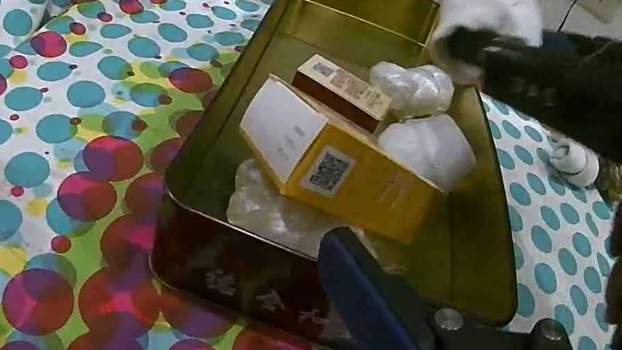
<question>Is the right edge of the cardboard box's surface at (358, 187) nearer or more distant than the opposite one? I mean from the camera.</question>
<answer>More distant</answer>
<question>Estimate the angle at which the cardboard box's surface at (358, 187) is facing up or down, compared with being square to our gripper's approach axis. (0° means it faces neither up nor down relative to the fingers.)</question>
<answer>Down by 10°</answer>
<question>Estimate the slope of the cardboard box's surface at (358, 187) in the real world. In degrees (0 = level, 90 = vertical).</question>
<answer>75°</answer>
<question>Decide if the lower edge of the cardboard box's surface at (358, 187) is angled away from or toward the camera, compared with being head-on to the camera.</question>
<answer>Away</answer>
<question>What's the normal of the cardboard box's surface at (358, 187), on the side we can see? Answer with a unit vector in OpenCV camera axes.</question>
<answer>(0.44, 0.57, -0.70)</answer>
